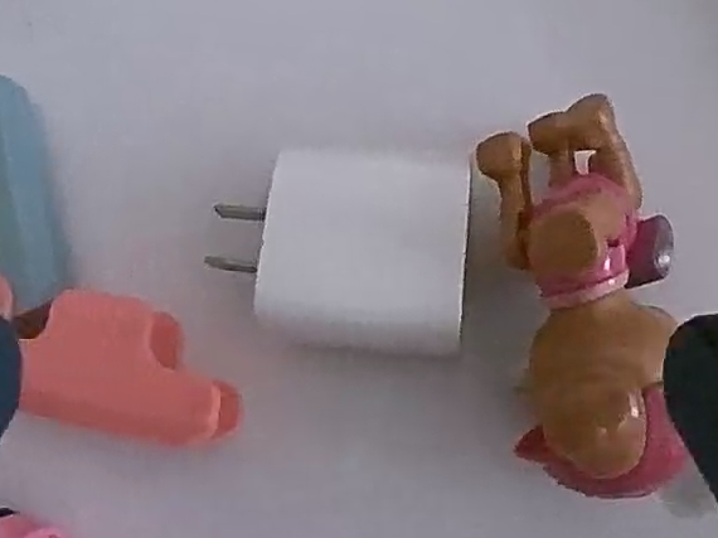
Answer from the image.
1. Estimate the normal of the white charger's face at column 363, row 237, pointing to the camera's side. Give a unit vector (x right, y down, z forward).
x=-0.14, y=-0.23, z=-0.96
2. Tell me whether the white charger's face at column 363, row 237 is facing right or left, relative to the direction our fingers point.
Left.
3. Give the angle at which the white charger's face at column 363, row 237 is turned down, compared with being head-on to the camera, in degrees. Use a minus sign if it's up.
-16
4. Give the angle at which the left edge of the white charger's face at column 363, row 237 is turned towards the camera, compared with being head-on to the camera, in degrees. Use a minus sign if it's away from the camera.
-8
